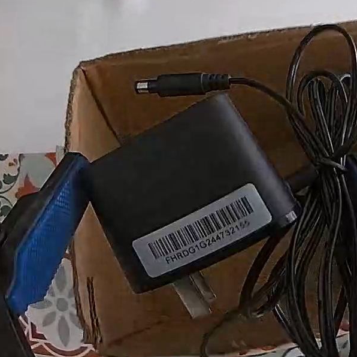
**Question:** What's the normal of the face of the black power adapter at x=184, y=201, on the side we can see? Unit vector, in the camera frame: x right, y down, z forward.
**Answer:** x=-0.25, y=-0.07, z=-0.96

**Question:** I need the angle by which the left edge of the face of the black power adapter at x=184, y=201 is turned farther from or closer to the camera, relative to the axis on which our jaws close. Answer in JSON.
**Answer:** {"direction": "farther", "degrees": 10}

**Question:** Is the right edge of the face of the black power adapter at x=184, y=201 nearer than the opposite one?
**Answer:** Yes.

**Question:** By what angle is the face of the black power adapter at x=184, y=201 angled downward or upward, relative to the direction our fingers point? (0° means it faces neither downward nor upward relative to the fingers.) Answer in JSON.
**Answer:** {"direction": "up", "degrees": 38}

